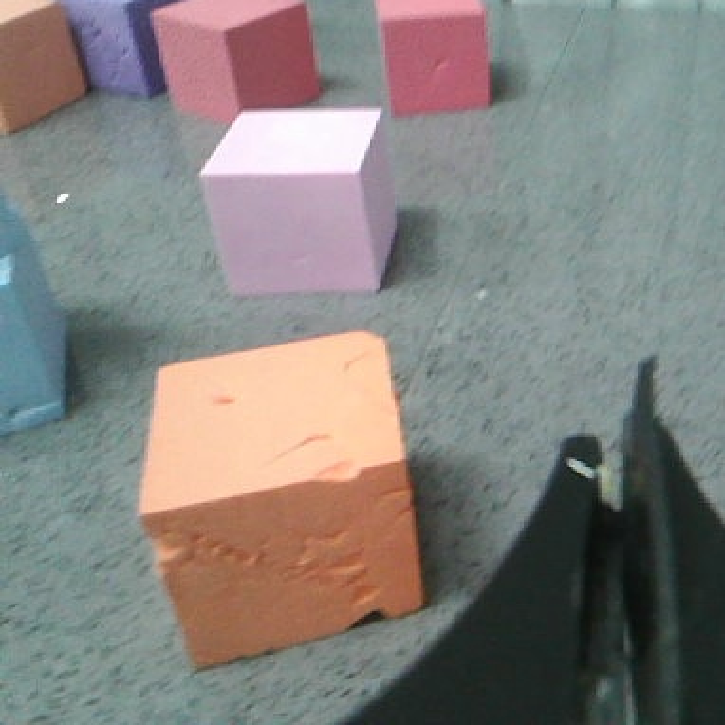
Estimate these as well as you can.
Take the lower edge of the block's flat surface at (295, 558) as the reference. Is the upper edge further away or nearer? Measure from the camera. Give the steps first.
Normal (right, down, forward): x=0.12, y=0.58, z=-0.81
Result: Nearer
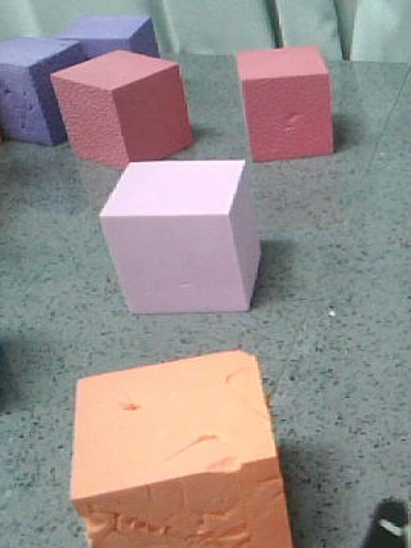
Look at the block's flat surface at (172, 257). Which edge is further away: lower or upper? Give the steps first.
Normal (right, down, forward): x=-0.17, y=0.56, z=-0.81
Result: The lower edge
